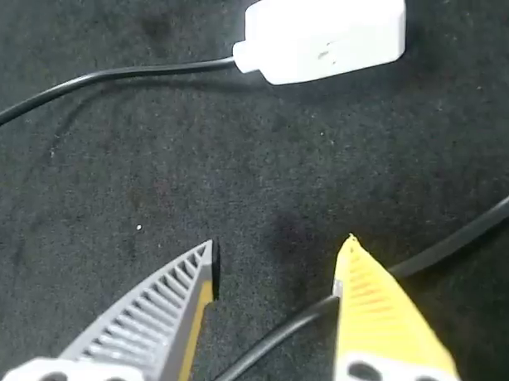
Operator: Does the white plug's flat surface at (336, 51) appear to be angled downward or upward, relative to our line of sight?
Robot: Down.
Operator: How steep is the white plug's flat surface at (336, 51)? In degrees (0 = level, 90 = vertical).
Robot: 66°.
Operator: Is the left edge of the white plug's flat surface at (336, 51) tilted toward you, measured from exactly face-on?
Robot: Yep.
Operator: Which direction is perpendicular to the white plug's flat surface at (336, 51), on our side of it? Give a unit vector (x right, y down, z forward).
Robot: (0.08, 0.84, -0.54)
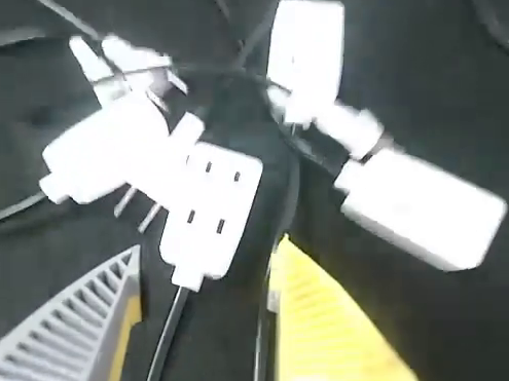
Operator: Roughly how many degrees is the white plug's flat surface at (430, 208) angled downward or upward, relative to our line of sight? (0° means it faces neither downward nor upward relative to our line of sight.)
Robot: 21° up.
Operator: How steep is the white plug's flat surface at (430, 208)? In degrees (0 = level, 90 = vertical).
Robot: 11°.
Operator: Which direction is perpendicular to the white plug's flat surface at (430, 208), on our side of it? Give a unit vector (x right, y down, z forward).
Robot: (-0.05, -0.38, -0.92)
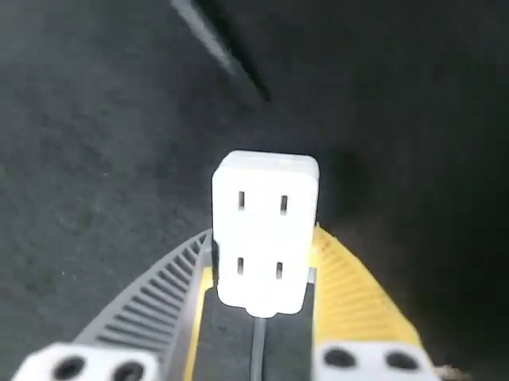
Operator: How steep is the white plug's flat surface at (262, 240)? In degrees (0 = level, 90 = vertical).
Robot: 4°.
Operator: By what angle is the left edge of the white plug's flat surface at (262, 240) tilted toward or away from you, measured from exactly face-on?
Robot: 6° away.
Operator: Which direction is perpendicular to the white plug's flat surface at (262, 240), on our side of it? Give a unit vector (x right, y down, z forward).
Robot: (-0.12, 0.36, -0.93)
